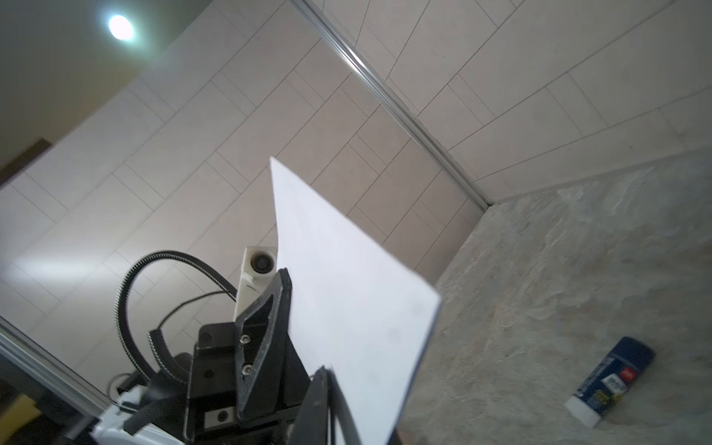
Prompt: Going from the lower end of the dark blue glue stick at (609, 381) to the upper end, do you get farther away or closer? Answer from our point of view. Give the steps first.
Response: Ends: upper (641, 342); lower (578, 419)
Axis, lower to upper (right, down, forward): x=0.65, y=-0.75, z=0.09
Result: farther away

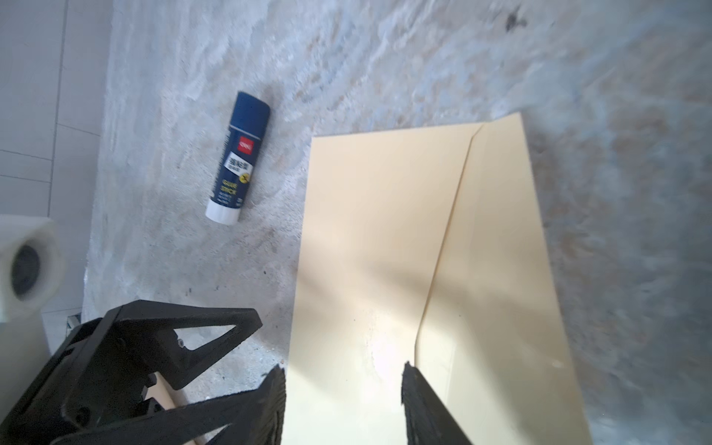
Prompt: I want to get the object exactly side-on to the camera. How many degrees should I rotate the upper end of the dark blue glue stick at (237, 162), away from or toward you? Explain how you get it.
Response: Ends: upper (254, 97); lower (221, 223)
Axis, lower to upper (right, down, forward): x=0.37, y=-0.91, z=-0.15
Result: turn it 7 degrees away from me

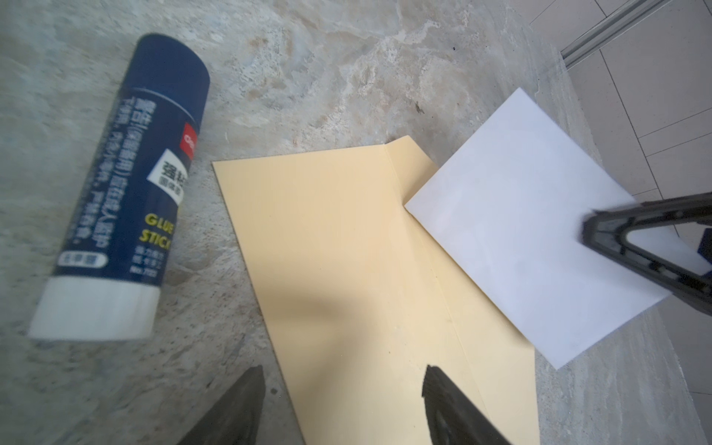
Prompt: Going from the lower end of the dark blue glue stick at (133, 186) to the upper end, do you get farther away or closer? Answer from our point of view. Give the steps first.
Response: Ends: upper (177, 40); lower (87, 340)
Axis, lower to upper (right, down, forward): x=0.02, y=-0.94, z=0.35
Result: farther away

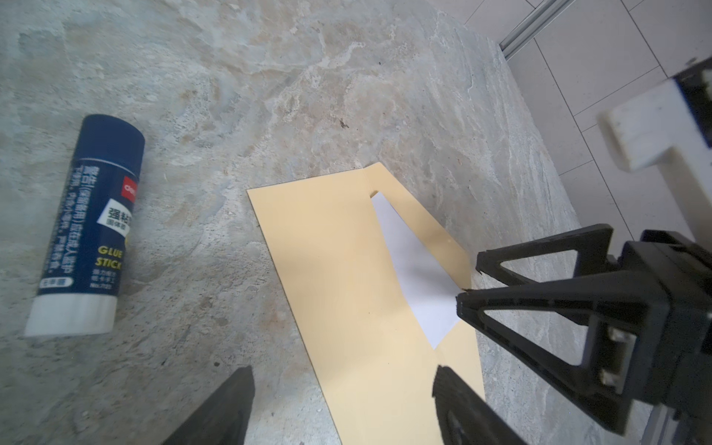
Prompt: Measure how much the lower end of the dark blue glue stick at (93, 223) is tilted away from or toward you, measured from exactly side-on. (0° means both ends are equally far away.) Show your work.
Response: Ends: lower (72, 335); upper (114, 117)
Axis, upper to lower (right, down, forward): x=0.11, y=0.93, z=-0.34
Result: 20 degrees toward me

